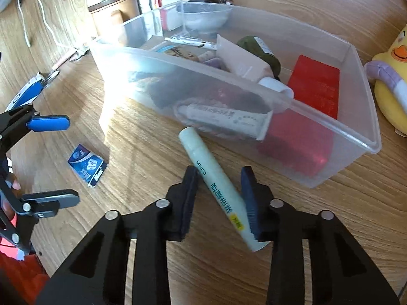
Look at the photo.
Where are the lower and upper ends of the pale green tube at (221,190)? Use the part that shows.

(259,249) and (186,127)

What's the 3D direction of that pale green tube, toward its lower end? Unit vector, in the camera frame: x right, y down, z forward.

(0.44, 0.78, -0.45)

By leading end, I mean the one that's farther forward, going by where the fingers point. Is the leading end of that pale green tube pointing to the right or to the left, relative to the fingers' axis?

to the left

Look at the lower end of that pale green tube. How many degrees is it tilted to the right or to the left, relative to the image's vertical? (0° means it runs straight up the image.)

31 deg to the right

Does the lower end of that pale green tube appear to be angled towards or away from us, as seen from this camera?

towards us

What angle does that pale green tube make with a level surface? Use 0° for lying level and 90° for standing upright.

1 deg

